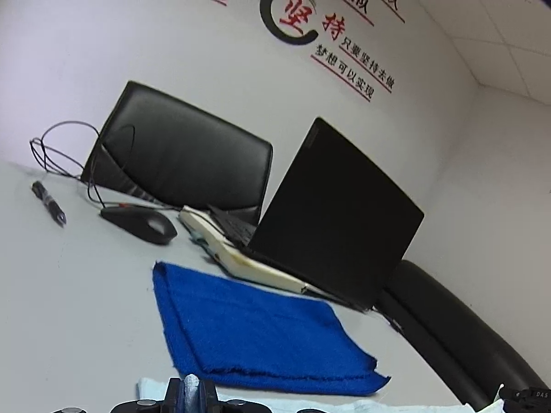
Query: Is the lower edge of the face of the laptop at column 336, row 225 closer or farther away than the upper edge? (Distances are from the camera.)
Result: farther away
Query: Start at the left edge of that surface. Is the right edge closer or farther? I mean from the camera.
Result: farther
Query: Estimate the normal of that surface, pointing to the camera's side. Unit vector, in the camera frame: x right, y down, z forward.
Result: [0.45, 0.27, -0.85]
